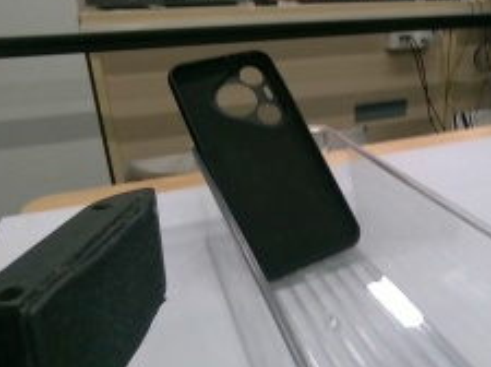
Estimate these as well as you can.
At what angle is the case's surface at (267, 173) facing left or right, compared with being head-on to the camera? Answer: right by 10°
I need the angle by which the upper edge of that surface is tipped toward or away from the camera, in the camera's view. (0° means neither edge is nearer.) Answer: away by 28°
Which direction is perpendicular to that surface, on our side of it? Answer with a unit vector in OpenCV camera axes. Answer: x=0.11, y=-0.45, z=-0.89
